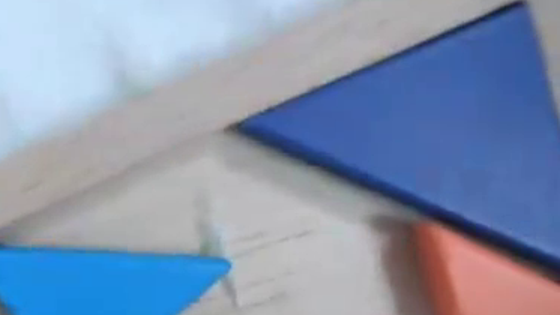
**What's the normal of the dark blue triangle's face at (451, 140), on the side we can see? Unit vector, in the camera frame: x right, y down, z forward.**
x=0.23, y=0.08, z=-0.97

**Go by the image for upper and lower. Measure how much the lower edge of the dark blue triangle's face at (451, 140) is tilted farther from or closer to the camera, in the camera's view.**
Farther from the camera by 4 degrees.

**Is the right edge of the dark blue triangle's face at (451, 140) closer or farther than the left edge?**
Farther.

